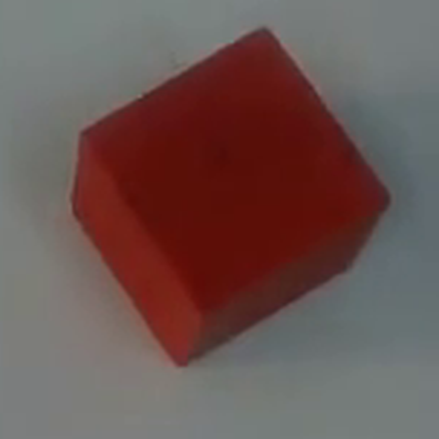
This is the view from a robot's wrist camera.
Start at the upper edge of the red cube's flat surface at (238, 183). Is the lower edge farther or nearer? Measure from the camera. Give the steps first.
Normal (right, down, forward): x=0.10, y=-0.34, z=-0.93
Result: Nearer
